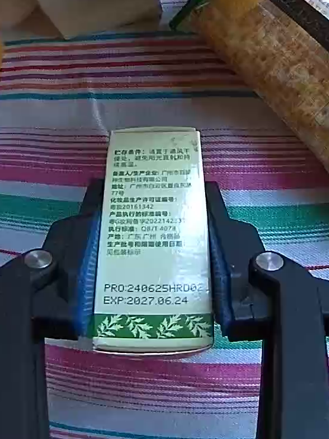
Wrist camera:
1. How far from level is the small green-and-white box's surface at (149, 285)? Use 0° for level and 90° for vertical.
25°
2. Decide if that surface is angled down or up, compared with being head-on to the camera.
up
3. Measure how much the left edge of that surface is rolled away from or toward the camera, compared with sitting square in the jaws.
away by 1°
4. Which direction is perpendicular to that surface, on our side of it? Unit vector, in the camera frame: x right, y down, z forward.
x=0.01, y=-0.43, z=-0.90
